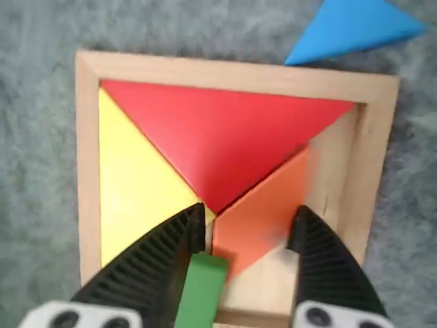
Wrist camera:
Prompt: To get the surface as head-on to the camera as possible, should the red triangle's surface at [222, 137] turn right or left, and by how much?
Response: Turn it 5° right

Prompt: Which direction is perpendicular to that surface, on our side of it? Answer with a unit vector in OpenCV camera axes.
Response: (-0.10, 0.20, -0.97)

